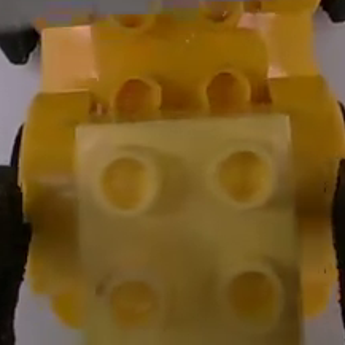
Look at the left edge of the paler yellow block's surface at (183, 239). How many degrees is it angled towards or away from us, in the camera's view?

towards us by 1°

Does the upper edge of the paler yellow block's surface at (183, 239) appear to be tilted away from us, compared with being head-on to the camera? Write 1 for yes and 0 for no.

0

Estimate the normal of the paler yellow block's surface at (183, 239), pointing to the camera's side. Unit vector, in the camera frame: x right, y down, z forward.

[0.00, 0.13, -0.99]

